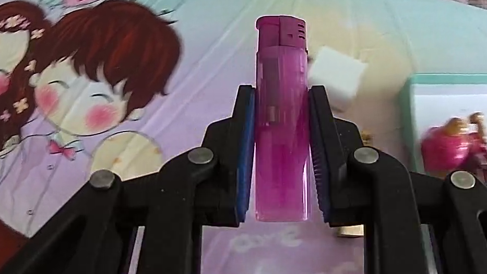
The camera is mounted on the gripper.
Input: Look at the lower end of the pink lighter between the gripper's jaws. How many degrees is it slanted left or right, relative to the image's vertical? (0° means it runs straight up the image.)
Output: 0°
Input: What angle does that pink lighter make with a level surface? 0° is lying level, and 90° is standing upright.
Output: 24°
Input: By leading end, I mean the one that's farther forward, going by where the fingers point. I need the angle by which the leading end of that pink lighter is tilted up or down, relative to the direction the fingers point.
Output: up by 54°
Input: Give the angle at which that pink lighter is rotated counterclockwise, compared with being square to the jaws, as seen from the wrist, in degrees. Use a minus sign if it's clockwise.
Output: 0
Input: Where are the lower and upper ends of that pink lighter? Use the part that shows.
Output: (282,221) and (282,15)
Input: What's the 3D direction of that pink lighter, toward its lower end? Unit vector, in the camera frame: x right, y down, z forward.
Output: x=-0.02, y=1.00, z=0.03
